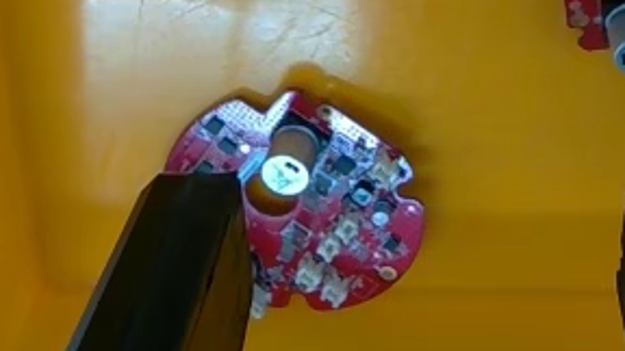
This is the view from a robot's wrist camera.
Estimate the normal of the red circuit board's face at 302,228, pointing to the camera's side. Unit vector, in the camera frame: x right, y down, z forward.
x=-0.25, y=0.62, z=-0.74
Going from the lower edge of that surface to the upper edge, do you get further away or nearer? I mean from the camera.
Nearer.
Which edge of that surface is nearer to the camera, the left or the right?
Right.
